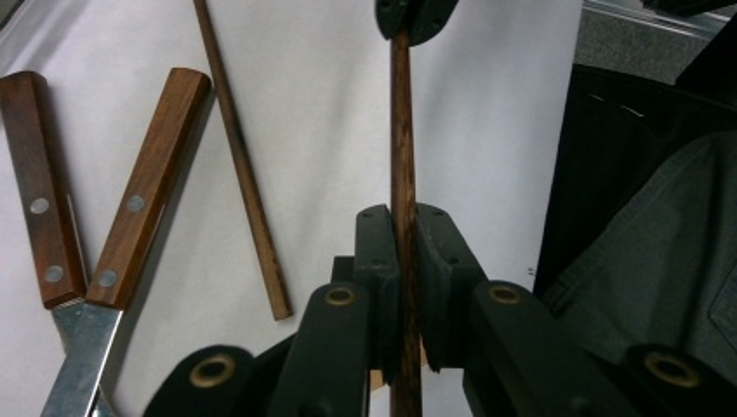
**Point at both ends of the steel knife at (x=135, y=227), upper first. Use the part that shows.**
(x=194, y=70) and (x=64, y=416)

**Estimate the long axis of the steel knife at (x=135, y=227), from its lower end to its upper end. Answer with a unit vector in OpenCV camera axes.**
x=0.19, y=-0.94, z=0.27

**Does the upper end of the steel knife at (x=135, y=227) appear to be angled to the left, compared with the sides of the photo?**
No

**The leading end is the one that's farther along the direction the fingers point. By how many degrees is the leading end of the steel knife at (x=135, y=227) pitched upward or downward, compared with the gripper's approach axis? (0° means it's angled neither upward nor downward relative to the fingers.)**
56° up

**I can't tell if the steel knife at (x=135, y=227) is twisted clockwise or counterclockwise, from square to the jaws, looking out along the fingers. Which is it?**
CW

